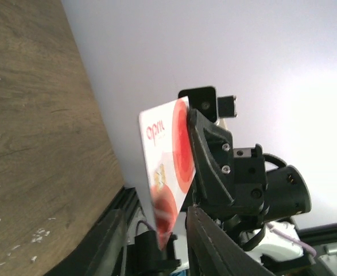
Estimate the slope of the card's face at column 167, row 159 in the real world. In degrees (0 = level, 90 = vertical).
14°

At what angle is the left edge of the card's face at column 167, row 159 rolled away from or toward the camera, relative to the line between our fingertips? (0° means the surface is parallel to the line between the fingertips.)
Toward the camera by 69°

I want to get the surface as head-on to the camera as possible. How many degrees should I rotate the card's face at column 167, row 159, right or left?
Turn it left by 71°

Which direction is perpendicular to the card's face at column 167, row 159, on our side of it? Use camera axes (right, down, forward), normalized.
(0.95, -0.09, -0.30)

